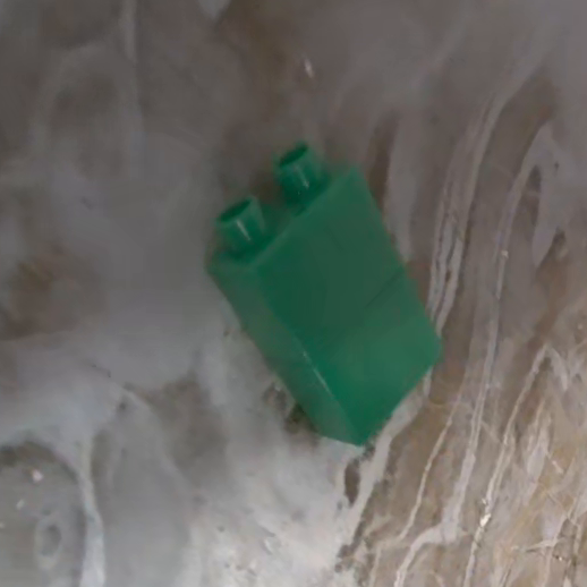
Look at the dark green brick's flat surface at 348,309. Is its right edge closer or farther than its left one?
Farther.
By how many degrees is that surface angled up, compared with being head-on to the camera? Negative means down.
-2
